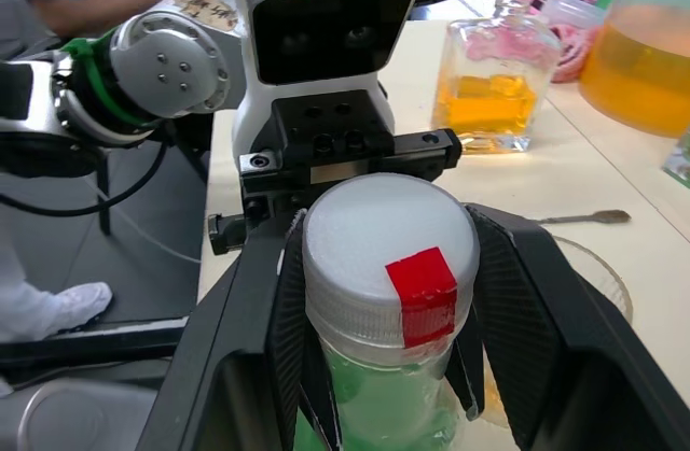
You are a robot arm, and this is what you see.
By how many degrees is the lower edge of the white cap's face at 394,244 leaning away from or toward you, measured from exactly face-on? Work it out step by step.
Normal (right, down, forward): [-0.02, -0.71, -0.71]
Result: 43° toward
